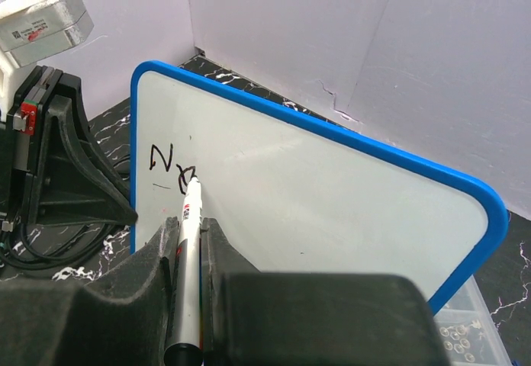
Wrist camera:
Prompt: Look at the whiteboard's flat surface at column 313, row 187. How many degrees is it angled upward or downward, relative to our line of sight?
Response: Down by 26 degrees

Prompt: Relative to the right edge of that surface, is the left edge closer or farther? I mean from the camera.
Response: Farther

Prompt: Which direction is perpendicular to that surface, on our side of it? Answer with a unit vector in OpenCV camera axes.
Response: [-0.46, 0.40, -0.79]

